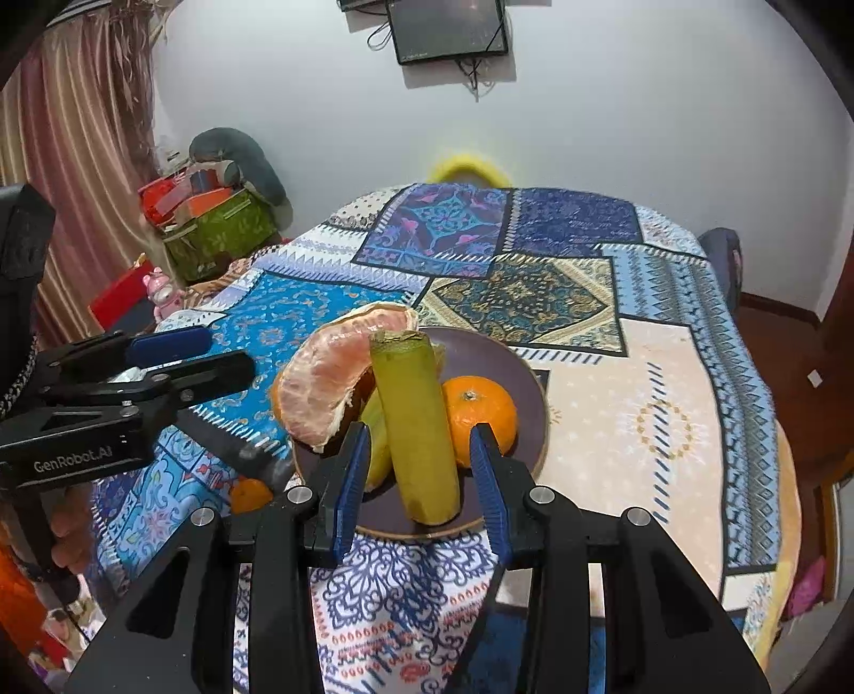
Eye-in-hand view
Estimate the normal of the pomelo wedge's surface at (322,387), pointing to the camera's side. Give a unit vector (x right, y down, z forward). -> (0.18, -0.10, -0.98)
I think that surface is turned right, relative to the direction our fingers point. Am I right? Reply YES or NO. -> YES
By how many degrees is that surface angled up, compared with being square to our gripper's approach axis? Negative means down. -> 19
